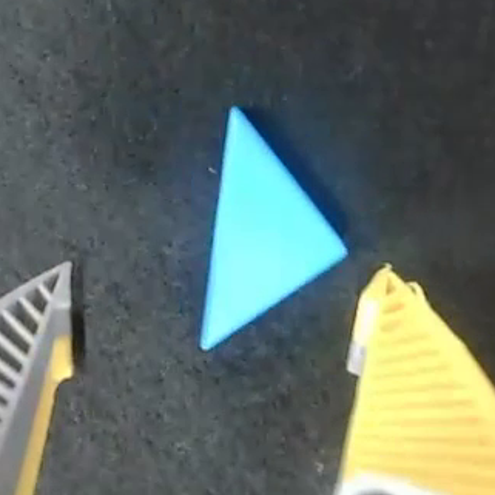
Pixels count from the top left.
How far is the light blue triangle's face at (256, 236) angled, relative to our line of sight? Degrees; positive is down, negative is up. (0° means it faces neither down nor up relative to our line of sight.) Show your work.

Normal (right, down, forward): [-0.11, 0.26, -0.96]
Result: 14

